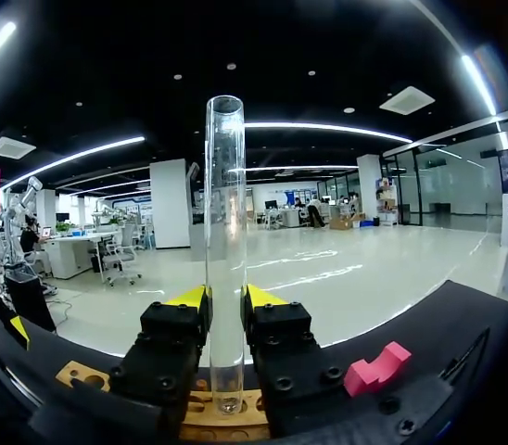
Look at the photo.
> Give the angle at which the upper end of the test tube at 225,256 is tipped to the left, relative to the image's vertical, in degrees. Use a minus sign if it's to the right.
0
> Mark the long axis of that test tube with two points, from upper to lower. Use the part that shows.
227,95 and 227,414
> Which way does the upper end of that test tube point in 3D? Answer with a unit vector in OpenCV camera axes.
x=0.00, y=-1.00, z=0.04
